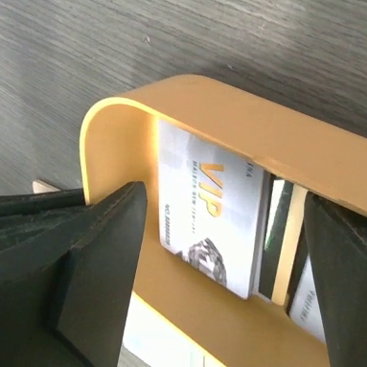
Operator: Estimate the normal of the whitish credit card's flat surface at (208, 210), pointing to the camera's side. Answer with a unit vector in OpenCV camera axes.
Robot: [-0.60, 0.43, -0.67]
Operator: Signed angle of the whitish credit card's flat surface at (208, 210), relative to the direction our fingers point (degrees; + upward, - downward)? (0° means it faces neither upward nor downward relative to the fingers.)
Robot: 25
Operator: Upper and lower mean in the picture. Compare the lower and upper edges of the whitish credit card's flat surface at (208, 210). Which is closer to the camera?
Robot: upper
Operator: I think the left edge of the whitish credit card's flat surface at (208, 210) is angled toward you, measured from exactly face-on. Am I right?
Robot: no
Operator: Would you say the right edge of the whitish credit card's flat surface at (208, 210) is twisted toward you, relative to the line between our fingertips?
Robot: yes
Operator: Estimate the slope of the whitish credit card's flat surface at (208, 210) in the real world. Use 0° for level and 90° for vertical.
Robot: 2 degrees
